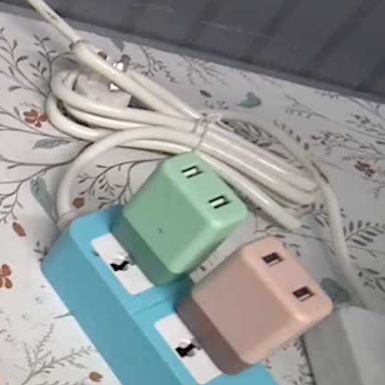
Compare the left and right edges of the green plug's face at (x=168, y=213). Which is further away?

left

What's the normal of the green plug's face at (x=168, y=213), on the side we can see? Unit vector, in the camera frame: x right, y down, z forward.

(-0.54, 0.19, -0.82)

